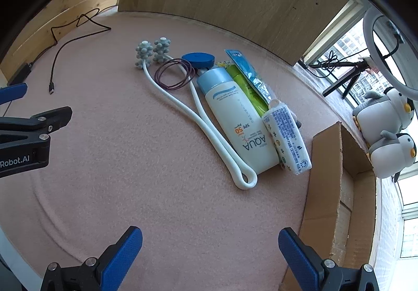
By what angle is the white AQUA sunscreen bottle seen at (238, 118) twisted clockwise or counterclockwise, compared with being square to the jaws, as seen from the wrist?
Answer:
counterclockwise by 29°
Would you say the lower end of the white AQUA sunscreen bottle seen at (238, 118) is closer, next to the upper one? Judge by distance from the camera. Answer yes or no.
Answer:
yes
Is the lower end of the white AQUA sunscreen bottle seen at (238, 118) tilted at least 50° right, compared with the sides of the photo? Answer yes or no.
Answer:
no
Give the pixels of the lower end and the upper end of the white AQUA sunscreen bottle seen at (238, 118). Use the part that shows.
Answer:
(267, 169) and (206, 71)
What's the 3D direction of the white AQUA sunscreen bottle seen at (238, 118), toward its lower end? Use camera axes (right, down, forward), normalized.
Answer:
[0.47, 0.86, -0.21]
